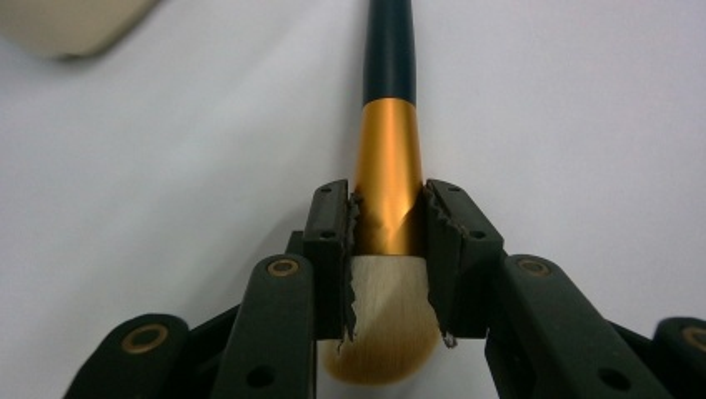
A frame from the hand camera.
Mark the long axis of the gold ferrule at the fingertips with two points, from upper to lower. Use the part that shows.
(385, 99) and (392, 254)
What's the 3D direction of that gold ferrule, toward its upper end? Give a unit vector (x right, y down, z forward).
(-0.02, -0.98, 0.22)
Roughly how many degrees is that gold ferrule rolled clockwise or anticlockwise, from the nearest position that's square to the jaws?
anticlockwise by 1°
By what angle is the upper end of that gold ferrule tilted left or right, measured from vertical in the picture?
left by 3°
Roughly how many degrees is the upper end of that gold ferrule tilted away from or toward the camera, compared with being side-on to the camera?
away by 17°
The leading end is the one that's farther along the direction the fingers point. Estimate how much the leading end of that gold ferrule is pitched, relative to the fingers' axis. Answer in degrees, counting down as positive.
-60
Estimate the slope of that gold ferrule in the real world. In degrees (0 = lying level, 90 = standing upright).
0°
